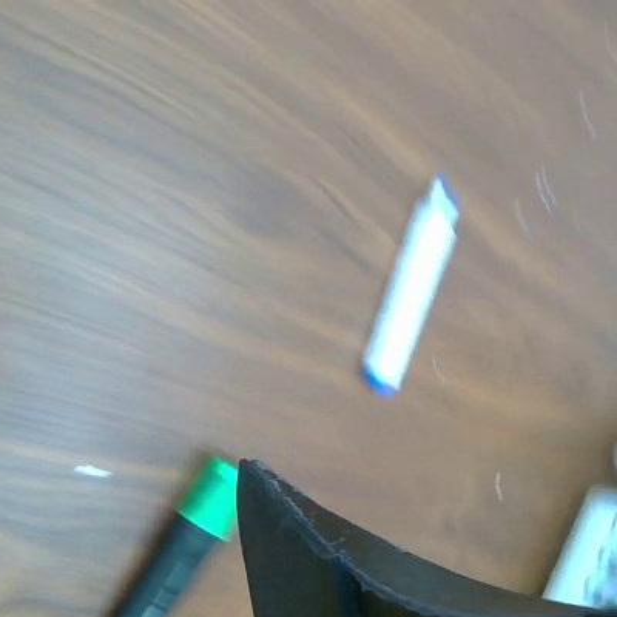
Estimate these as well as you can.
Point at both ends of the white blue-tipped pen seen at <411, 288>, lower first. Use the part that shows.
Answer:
<374, 391> and <451, 177>
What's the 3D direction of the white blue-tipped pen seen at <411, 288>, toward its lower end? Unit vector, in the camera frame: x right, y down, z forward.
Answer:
(-0.31, 0.94, -0.11)
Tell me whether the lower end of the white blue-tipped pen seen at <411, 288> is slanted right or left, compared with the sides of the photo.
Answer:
Left
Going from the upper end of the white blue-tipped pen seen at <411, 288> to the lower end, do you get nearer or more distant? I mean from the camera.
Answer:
Nearer
